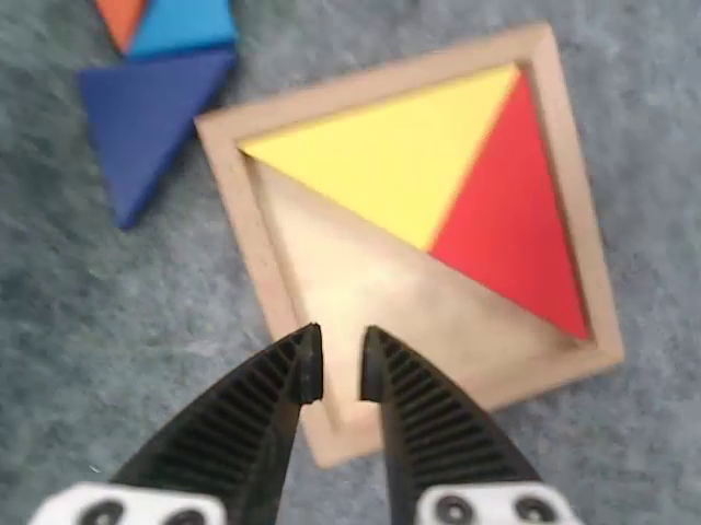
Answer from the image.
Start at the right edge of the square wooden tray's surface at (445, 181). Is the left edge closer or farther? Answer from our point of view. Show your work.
Normal (right, down, forward): (0.14, 0.12, -0.98)
Result: Closer
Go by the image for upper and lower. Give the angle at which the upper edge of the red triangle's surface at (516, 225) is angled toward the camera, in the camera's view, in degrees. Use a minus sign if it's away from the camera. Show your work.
Normal (right, down, forward): (0.12, 0.12, -0.99)
Result: 3
